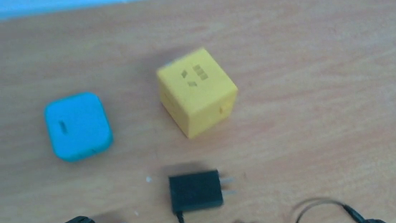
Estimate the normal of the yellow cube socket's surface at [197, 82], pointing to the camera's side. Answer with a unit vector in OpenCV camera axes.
x=0.05, y=-0.45, z=-0.89
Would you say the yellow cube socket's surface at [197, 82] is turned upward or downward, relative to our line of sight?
up
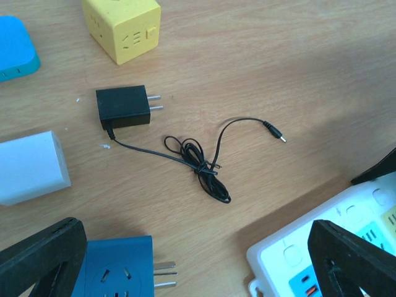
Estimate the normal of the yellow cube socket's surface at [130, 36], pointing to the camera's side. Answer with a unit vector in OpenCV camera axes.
x=0.63, y=0.76, z=-0.14
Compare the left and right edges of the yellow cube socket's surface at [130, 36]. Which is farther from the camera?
right
